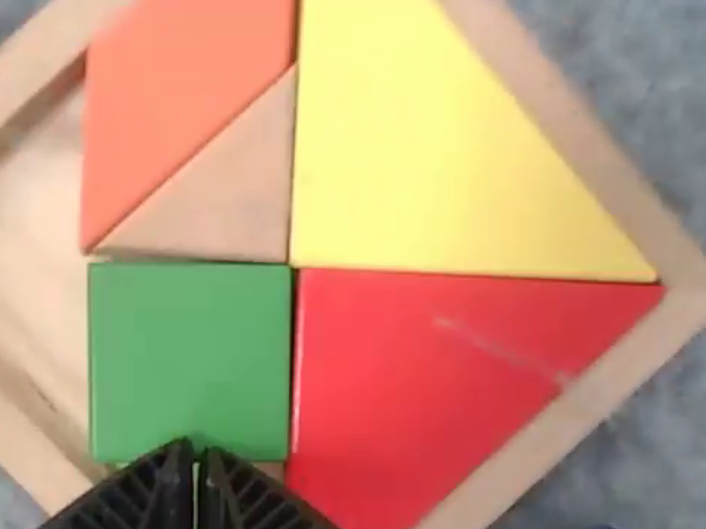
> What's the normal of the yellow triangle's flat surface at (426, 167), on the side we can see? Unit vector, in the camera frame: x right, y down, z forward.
[0.21, -0.05, -0.98]
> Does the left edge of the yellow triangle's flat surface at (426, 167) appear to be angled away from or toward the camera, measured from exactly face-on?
Toward
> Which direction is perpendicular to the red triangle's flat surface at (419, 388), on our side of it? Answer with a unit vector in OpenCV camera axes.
[0.20, -0.05, -0.98]
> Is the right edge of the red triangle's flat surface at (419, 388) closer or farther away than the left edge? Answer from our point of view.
Farther away
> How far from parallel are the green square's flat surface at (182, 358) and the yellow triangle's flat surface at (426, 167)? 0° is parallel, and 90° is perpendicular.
2 degrees
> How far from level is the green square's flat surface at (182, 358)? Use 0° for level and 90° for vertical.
3 degrees
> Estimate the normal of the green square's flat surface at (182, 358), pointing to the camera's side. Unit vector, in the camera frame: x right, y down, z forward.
[0.18, -0.04, -0.98]
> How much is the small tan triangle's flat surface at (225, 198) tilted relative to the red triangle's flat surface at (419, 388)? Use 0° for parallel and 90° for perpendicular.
2 degrees
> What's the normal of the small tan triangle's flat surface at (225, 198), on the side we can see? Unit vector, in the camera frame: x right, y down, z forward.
[0.18, -0.03, -0.98]
